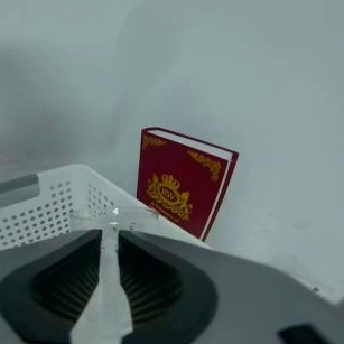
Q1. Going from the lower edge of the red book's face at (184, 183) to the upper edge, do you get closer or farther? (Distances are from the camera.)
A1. closer

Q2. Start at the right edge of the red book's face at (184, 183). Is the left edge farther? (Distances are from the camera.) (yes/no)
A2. yes

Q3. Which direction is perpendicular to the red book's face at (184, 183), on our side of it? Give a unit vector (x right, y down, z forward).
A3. (-0.59, 0.29, -0.75)

